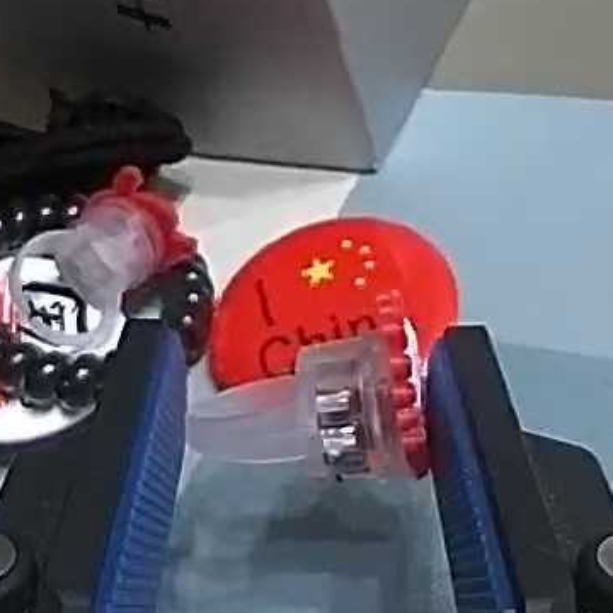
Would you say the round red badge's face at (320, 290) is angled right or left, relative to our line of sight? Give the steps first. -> Normal (right, down, forward): (-0.27, -0.59, -0.76)
Result: left
